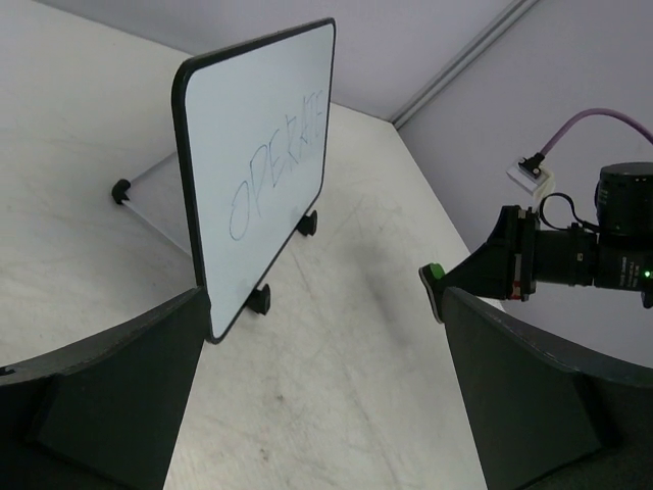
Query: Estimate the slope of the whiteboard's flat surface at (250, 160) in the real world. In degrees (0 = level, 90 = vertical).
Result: 54°
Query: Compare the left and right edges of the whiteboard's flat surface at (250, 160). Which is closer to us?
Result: left
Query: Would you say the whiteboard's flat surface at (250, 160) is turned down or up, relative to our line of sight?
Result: down
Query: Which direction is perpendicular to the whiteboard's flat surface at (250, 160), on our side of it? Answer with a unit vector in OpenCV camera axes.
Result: (0.96, 0.22, -0.18)
